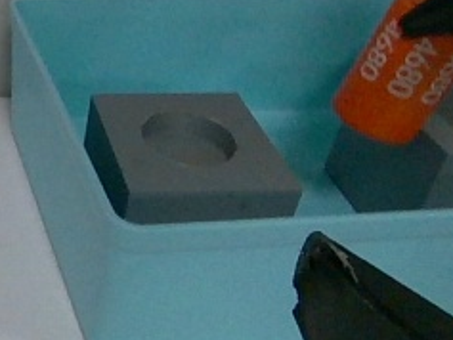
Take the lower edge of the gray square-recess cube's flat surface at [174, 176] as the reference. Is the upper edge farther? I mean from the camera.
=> yes
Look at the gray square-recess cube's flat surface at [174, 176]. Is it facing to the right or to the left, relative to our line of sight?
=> to the right
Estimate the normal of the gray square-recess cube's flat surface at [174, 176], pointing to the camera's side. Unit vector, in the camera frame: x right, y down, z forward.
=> (0.24, -0.77, -0.59)
